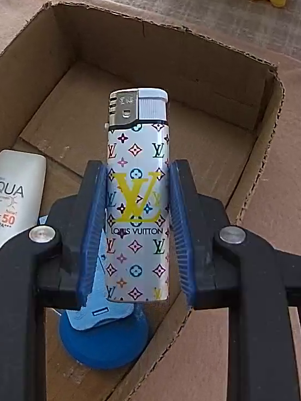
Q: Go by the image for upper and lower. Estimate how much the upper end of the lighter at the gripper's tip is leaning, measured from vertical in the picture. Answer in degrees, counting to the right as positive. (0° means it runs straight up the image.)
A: 0
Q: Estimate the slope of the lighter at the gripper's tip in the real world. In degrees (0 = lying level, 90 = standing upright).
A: 14°
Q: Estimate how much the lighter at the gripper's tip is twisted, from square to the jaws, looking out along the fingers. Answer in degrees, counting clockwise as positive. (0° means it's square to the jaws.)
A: -1
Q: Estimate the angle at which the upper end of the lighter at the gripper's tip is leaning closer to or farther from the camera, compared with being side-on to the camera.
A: 0°
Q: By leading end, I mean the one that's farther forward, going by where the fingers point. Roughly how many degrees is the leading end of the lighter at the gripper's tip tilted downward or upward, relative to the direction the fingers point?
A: 56° up
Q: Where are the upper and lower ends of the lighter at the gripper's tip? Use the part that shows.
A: 137,87 and 138,302
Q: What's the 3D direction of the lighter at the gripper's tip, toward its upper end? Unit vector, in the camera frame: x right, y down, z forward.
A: x=-0.01, y=-1.00, z=-0.01
